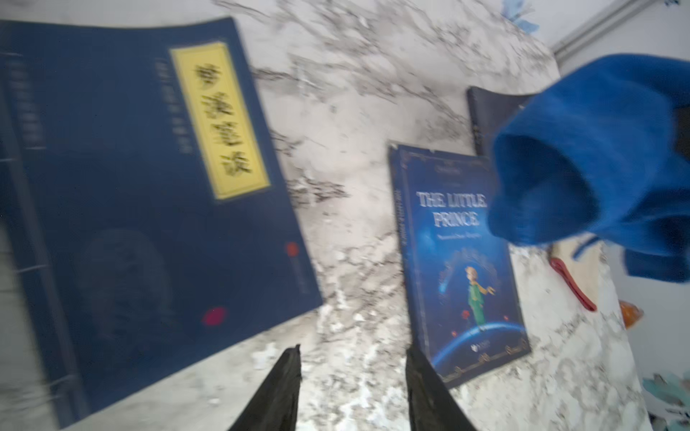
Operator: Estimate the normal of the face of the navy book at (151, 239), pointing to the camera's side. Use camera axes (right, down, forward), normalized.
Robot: x=0.51, y=-0.20, z=-0.83
